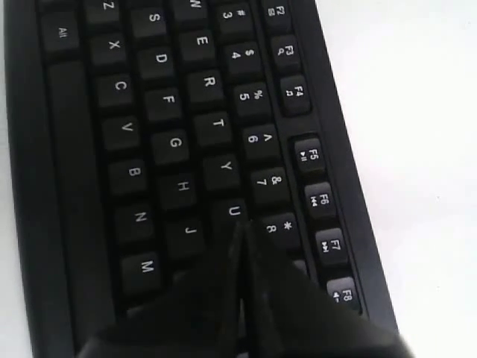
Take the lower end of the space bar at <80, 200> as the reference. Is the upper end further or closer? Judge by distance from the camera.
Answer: Further.
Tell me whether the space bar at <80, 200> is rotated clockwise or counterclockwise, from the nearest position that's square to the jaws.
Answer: Counterclockwise.
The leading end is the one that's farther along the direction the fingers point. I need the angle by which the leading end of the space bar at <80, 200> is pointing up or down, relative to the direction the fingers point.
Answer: Up by 60 degrees.
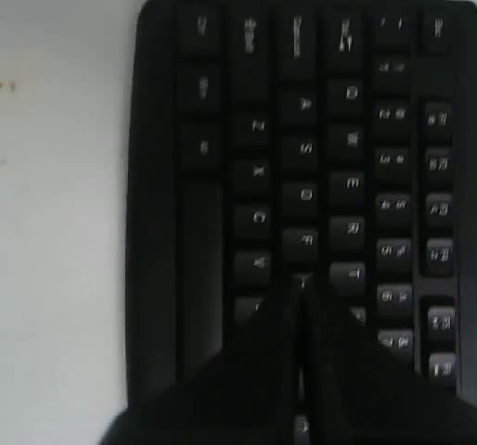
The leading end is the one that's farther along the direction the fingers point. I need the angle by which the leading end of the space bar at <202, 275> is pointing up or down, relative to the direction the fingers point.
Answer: Up by 69 degrees.
